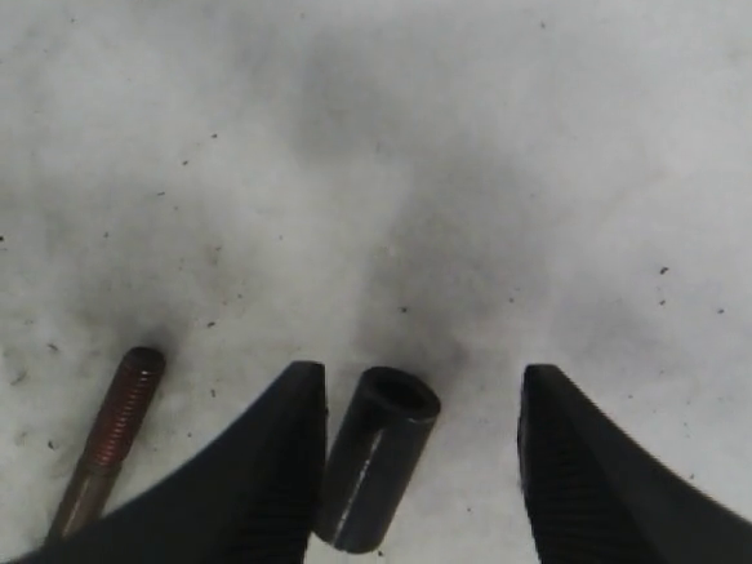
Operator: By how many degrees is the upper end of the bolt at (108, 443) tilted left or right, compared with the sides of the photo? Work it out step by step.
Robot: Ends: upper (152, 348); lower (61, 549)
Result: 24 degrees right.
